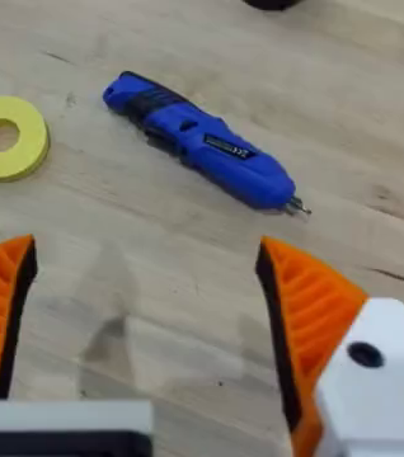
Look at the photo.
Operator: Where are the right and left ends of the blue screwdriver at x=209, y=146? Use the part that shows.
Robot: x=309, y=214 and x=111, y=79
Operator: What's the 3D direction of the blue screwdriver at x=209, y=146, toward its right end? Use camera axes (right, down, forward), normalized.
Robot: [0.80, 0.59, -0.10]
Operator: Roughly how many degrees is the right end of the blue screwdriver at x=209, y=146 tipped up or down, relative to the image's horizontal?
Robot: 34 degrees down.
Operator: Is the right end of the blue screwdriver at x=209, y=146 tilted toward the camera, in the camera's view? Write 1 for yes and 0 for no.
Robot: 1
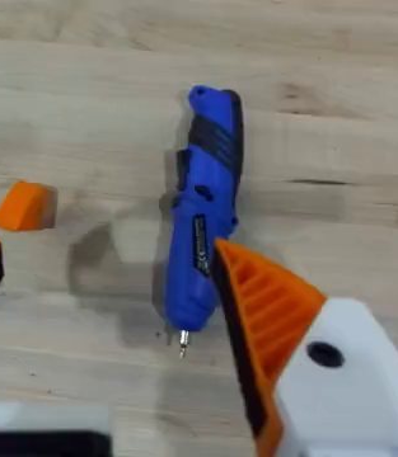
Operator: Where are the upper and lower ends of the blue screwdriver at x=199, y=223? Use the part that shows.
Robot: x=222, y=87 and x=177, y=356
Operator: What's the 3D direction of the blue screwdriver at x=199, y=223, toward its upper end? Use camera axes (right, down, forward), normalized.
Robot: [0.16, -0.99, 0.06]
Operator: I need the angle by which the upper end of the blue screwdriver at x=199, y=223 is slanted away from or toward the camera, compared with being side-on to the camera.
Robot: 4 degrees away from the camera.
